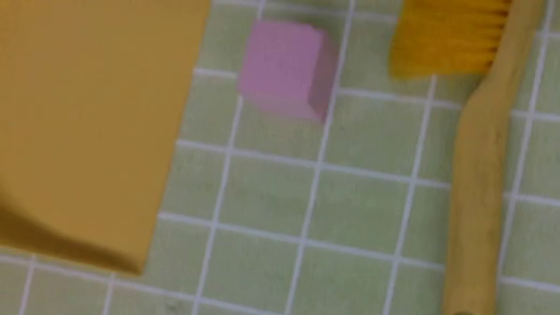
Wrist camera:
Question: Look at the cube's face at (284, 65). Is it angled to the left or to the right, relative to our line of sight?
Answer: left

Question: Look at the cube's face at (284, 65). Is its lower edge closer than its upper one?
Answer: yes

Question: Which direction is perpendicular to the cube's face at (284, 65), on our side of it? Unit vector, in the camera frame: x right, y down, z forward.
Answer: x=-0.28, y=-0.26, z=-0.92

